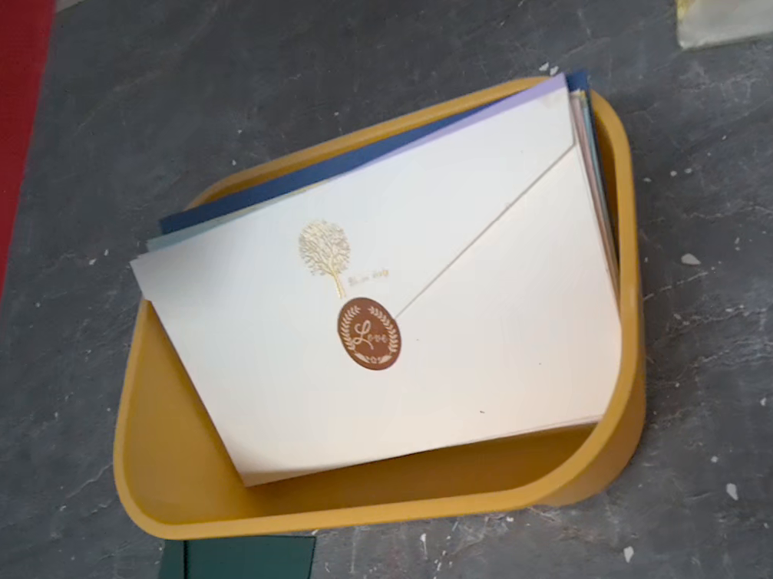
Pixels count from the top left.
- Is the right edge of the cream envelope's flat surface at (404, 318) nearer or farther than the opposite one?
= Nearer
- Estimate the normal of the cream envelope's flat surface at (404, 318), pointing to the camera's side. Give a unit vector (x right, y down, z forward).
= [-0.56, 0.11, -0.82]
